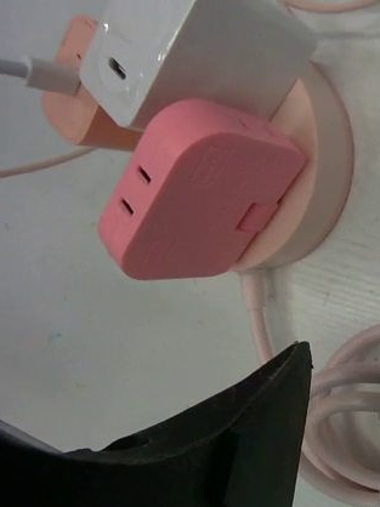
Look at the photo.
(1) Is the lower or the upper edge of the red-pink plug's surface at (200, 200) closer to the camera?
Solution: The upper edge
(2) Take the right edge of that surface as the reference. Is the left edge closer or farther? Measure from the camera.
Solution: Closer
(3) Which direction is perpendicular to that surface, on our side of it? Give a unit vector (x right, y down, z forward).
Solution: x=0.47, y=0.69, z=-0.55
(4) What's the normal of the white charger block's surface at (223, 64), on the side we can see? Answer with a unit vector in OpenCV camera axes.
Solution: x=0.52, y=0.68, z=-0.51
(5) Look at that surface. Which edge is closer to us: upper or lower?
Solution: The upper edge
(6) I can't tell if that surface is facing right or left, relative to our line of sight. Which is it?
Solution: Right
